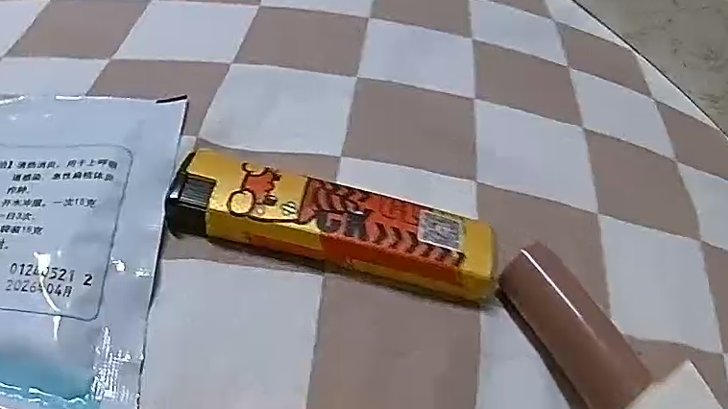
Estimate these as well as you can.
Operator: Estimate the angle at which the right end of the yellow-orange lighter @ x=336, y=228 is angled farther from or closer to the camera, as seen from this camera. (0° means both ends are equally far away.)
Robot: 0 degrees.
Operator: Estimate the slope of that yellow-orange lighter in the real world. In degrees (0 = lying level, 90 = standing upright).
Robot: 1 degree.
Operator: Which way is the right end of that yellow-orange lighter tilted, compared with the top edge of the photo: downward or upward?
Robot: Down.
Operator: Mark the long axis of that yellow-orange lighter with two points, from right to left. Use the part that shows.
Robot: x=498, y=274 and x=172, y=188
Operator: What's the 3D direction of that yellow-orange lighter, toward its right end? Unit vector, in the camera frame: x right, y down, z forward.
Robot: (0.97, 0.25, 0.04)
